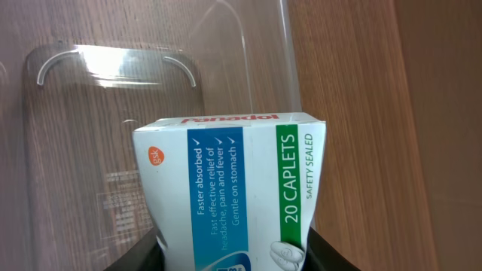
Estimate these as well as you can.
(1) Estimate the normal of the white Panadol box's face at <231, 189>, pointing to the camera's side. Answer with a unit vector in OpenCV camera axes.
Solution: x=0.06, y=0.07, z=-1.00
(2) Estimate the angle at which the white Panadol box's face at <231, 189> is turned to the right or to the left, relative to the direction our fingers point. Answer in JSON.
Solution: {"direction": "right", "degrees": 4}
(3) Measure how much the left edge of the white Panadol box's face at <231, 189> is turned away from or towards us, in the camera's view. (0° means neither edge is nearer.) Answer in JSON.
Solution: {"direction": "towards", "degrees": 1}
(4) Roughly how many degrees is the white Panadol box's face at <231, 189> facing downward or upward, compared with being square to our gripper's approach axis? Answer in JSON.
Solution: {"direction": "up", "degrees": 21}
